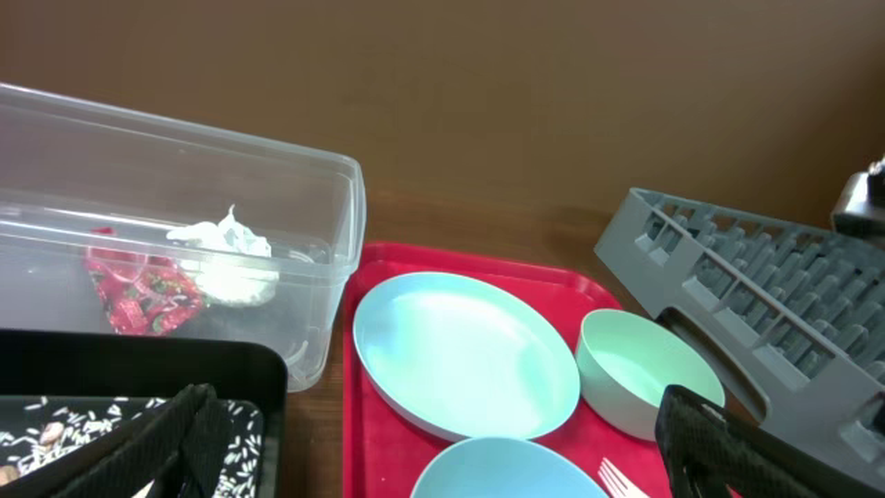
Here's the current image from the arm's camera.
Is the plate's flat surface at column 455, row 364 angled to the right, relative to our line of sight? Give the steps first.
Normal (right, down, forward): [0.28, -0.83, -0.48]
Result: yes
